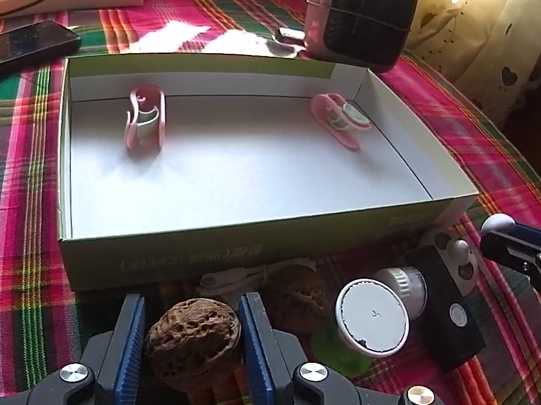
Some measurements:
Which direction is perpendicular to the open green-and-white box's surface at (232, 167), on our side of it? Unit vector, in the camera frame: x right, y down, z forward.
x=0.30, y=-0.64, z=-0.70
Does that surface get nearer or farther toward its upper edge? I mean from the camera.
Farther.
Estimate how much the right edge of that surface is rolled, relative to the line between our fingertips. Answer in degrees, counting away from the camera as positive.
7
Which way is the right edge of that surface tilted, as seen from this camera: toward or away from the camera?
Away from the camera.
